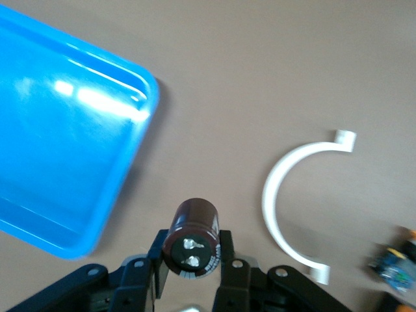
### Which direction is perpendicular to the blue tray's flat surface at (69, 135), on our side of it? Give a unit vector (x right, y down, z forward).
[-0.04, 0.00, -1.00]

